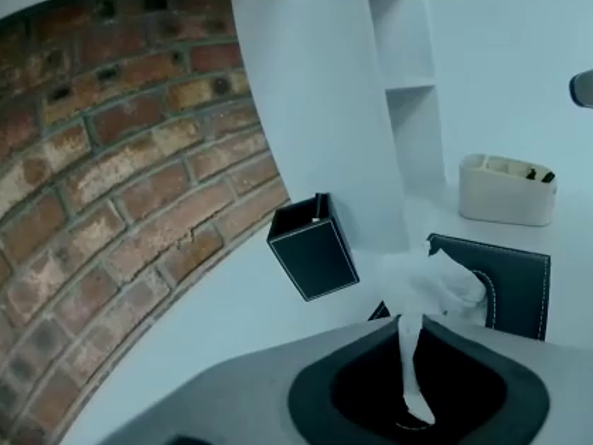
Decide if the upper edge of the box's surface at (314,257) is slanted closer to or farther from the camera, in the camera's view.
closer

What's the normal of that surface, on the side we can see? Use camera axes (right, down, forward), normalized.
(-0.06, 0.43, -0.90)

